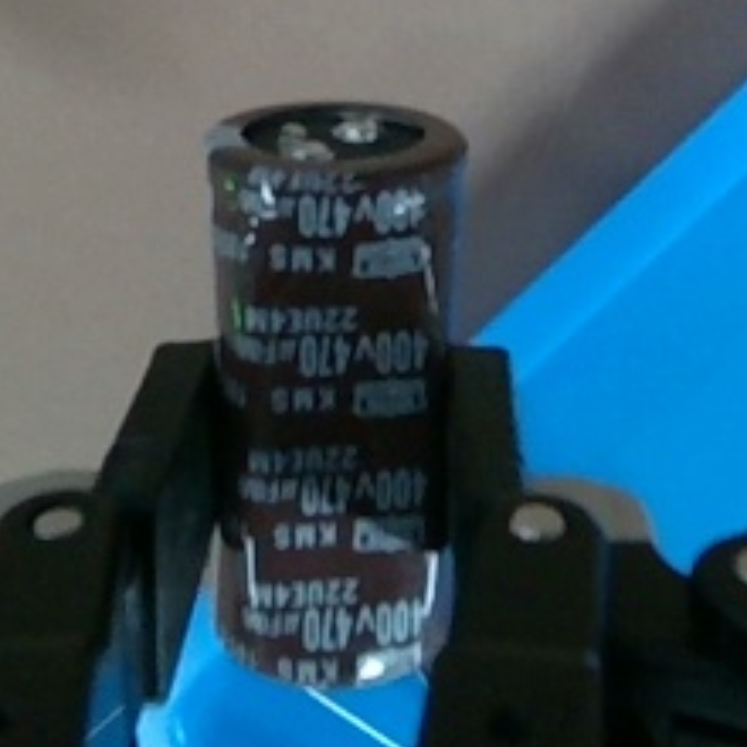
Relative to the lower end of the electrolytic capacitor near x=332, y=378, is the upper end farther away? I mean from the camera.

no

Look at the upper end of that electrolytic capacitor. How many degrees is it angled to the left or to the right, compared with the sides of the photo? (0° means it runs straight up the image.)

1° left

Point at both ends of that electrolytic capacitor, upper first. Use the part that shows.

x=329, y=102 and x=336, y=687

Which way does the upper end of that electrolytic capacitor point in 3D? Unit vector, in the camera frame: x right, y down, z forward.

(-0.01, -0.90, -0.43)

